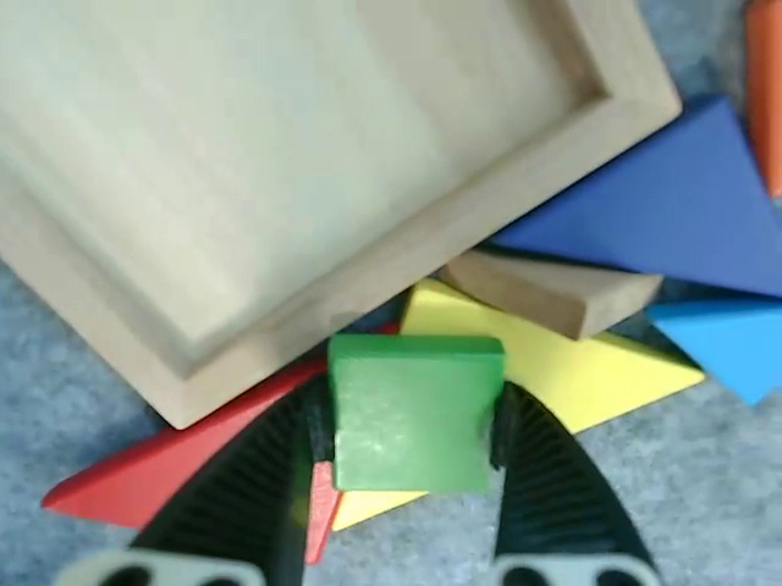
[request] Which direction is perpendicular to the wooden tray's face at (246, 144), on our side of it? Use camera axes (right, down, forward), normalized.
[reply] [0.00, 0.39, -0.92]
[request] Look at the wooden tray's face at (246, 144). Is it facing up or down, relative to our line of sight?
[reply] down
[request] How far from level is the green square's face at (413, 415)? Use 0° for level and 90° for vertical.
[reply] 5°
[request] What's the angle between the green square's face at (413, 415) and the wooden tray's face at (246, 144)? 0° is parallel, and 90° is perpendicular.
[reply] 4°
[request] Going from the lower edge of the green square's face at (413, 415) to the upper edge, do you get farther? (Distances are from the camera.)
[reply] nope
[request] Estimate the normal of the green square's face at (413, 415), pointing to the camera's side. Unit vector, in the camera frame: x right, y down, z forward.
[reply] [-0.03, 0.33, -0.94]
